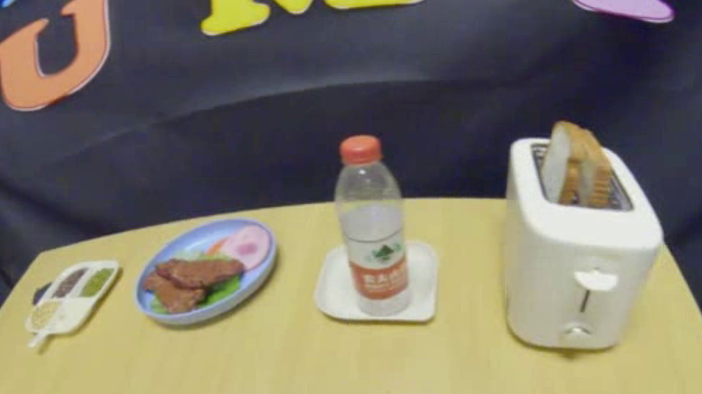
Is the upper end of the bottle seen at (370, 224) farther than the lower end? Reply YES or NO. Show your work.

Ends: upper (358, 135); lower (385, 315)
Axis, lower to upper (right, down, forward): [-0.14, -0.88, -0.44]
Result: NO

